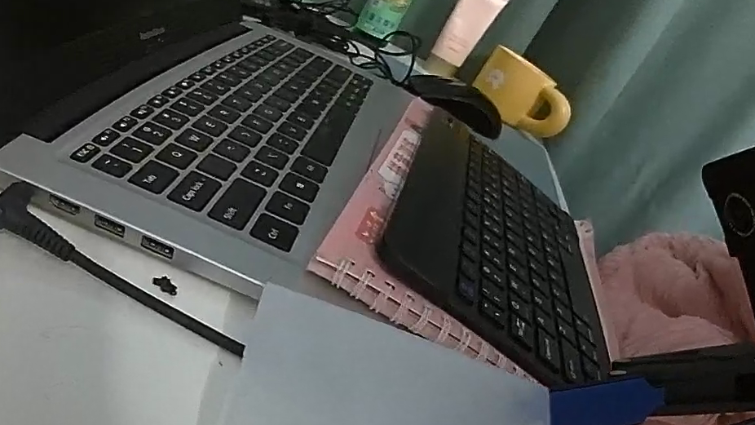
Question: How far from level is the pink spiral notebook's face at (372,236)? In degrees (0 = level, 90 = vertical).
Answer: 2°.

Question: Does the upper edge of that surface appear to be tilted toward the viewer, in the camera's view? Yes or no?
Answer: No.

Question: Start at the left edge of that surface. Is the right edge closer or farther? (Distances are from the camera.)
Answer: Farther.

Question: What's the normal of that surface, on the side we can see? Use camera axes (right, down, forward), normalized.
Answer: [0.45, -0.76, -0.46]

